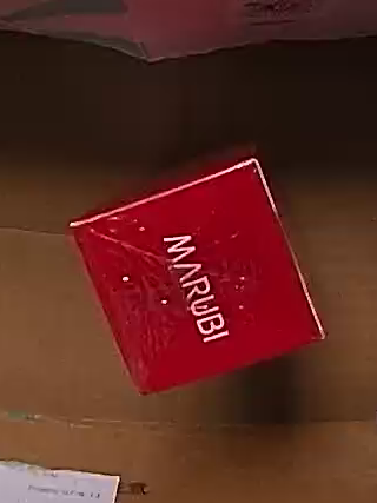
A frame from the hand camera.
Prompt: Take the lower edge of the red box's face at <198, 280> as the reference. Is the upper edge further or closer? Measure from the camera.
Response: closer

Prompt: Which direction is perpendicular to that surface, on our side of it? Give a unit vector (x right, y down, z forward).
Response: (-0.07, 0.22, -0.97)

